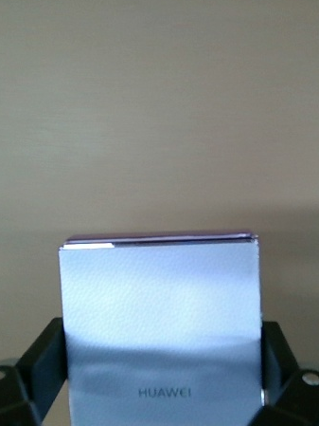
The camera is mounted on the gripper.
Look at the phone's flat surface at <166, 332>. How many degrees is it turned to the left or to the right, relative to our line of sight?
5 degrees left
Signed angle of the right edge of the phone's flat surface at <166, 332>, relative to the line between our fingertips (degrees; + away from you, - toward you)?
-1
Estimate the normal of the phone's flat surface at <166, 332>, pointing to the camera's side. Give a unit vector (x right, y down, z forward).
(-0.11, 0.06, -0.99)
